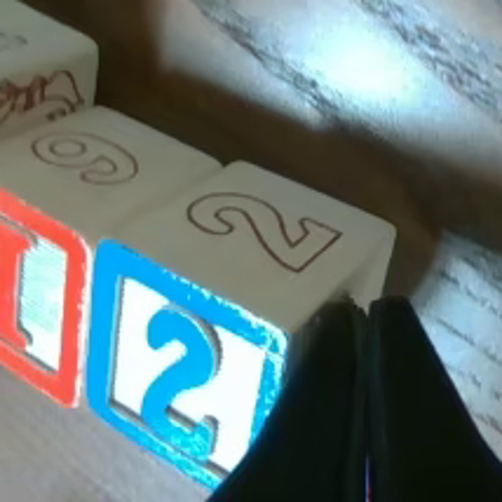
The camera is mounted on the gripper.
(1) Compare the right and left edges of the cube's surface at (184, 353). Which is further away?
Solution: left
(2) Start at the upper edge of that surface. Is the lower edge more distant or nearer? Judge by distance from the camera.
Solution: more distant
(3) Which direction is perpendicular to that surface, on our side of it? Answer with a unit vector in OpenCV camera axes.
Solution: [-0.55, 0.39, -0.74]
